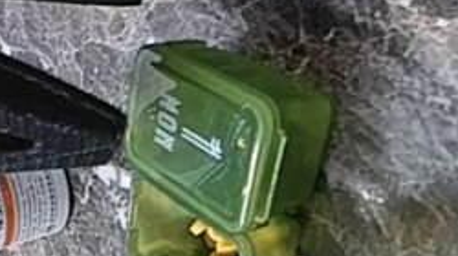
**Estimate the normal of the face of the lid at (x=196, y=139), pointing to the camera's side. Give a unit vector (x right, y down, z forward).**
[-0.69, 0.12, -0.71]

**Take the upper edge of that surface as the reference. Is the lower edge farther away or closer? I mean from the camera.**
farther away

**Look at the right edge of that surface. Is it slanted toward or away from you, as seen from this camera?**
toward me

